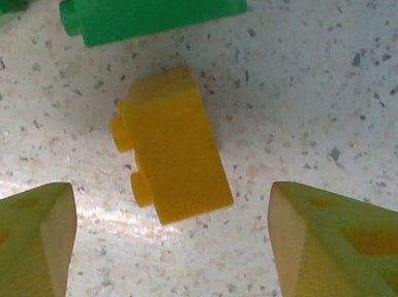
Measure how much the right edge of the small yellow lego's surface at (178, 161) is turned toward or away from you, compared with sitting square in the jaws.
1 degree away.
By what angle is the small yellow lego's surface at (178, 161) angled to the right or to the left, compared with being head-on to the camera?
3 degrees right.
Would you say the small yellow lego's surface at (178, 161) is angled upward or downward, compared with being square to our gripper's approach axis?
Up.
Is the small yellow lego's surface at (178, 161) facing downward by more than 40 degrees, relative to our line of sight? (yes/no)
No.
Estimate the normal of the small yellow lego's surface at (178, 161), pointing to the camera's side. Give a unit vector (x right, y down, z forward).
(0.09, 0.37, -0.93)
